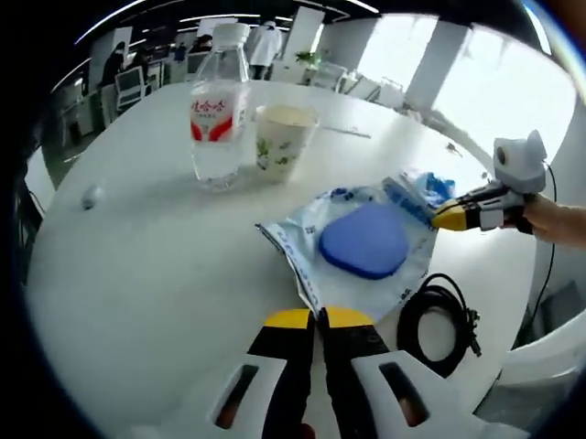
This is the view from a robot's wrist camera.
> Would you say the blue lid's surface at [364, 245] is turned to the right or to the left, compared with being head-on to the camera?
right
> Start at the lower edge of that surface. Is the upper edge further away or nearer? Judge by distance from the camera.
further away
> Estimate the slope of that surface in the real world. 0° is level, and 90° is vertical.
5°
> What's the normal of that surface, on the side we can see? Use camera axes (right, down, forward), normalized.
x=0.14, y=-0.59, z=-0.79
